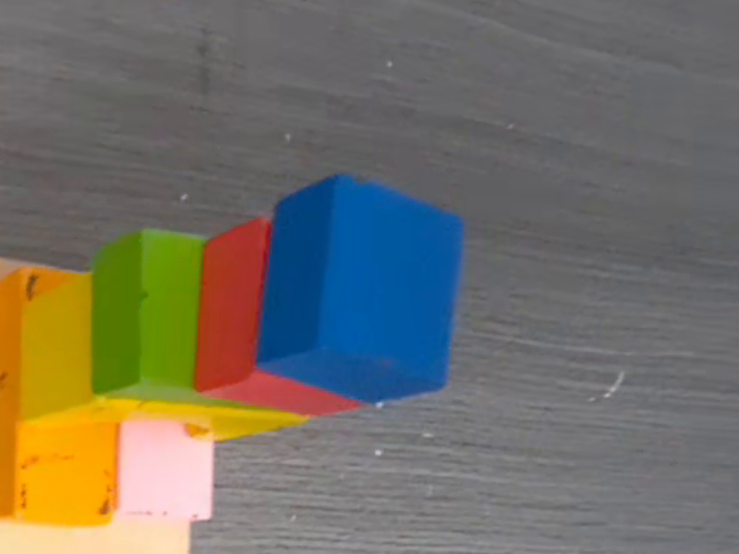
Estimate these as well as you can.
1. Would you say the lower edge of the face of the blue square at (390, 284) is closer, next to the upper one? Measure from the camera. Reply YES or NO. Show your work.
Normal (right, down, forward): (0.76, -0.23, -0.61)
Result: YES
